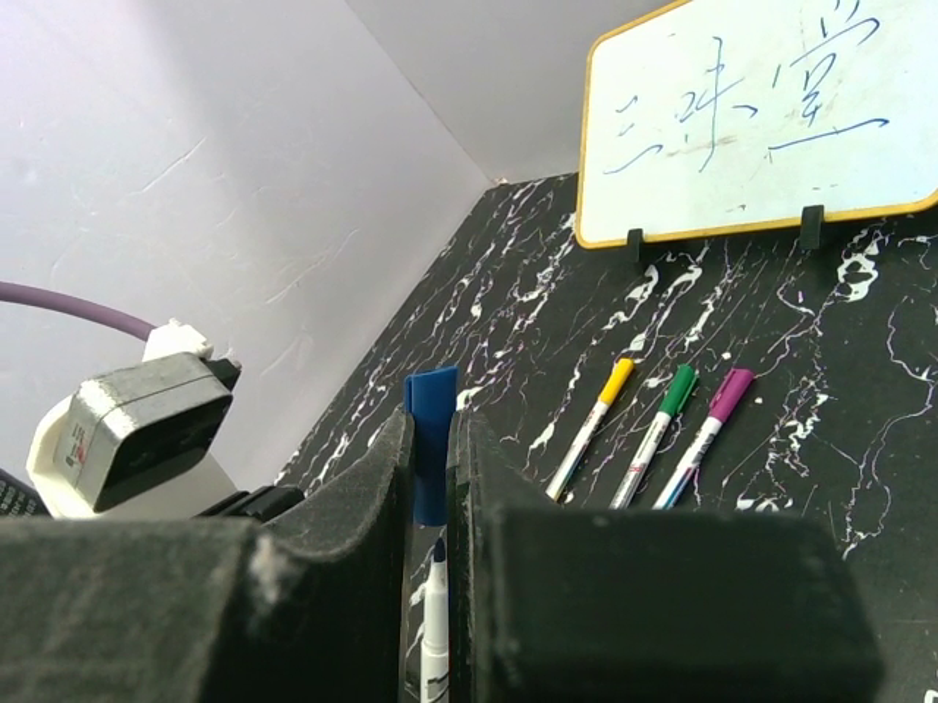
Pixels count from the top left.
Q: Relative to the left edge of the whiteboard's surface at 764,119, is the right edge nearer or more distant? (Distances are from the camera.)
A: Nearer.
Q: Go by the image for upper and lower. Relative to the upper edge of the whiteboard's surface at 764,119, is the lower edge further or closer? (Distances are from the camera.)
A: Closer.
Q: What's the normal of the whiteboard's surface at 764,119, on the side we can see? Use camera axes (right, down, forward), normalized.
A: (-0.77, -0.08, -0.64)
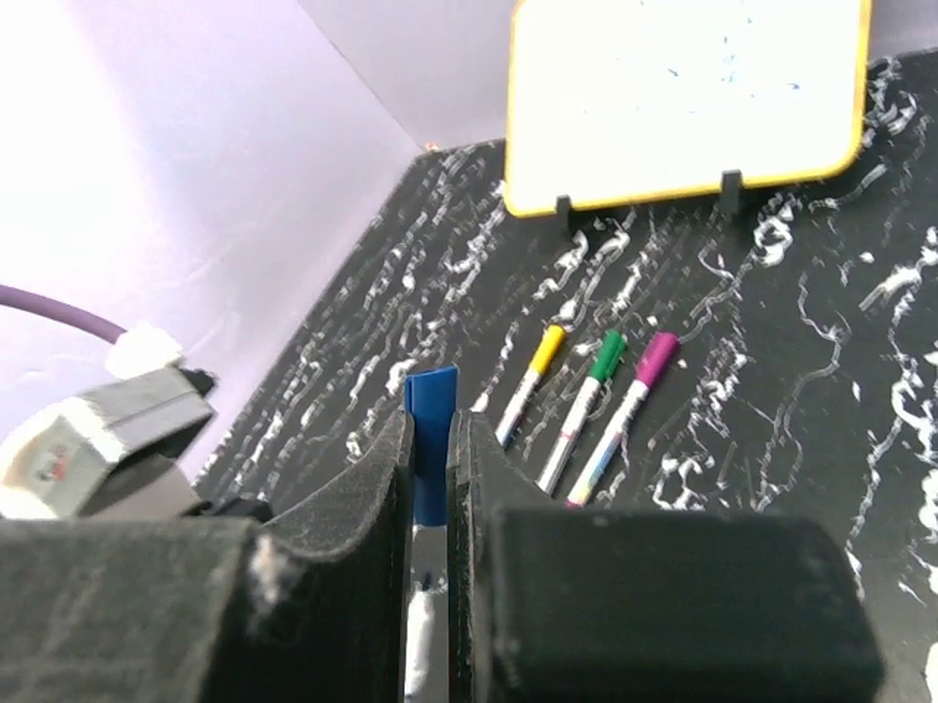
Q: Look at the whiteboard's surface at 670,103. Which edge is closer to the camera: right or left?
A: The right edge.
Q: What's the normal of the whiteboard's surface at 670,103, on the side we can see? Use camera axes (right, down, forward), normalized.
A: (-0.70, -0.03, -0.71)
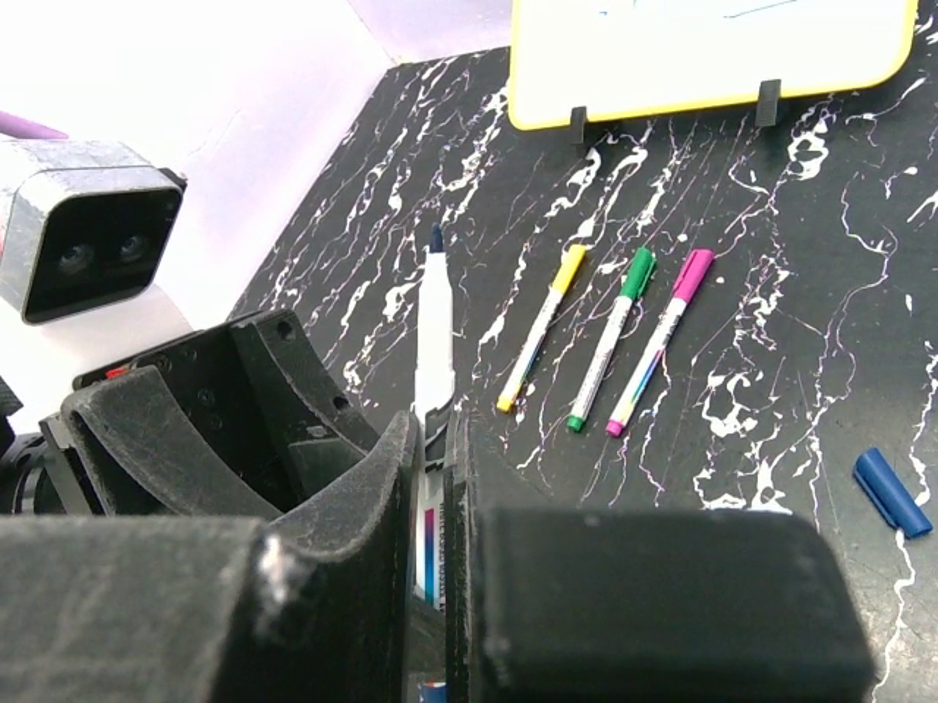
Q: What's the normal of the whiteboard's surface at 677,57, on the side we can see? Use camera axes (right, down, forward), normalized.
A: (-0.61, 0.02, -0.79)
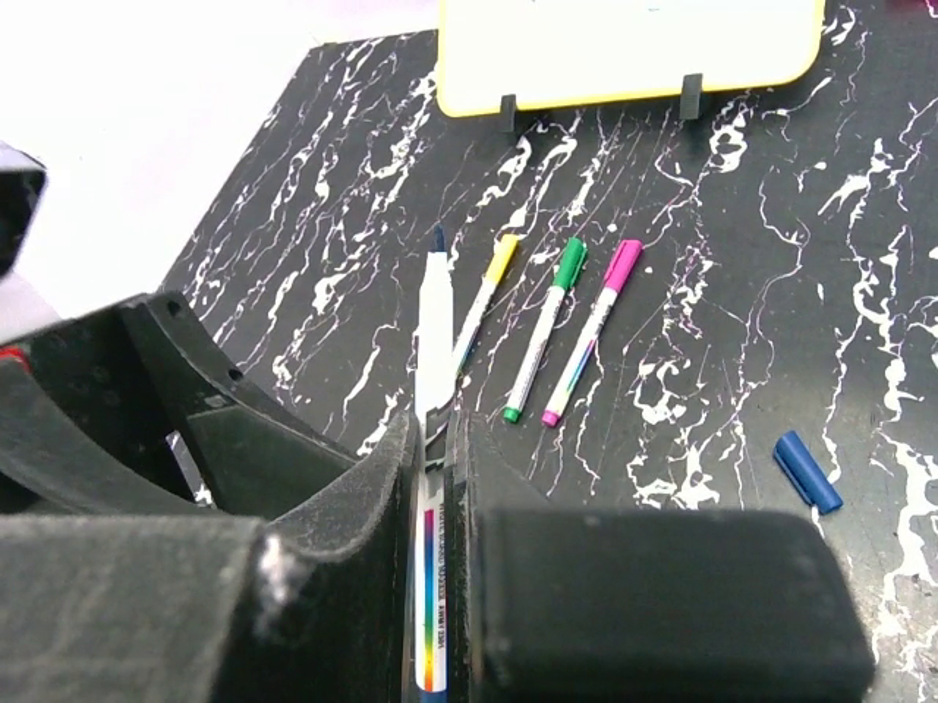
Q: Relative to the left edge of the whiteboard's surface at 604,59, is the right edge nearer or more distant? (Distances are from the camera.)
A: Nearer.
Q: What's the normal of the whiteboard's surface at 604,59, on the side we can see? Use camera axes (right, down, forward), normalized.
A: (-0.51, 0.05, -0.86)
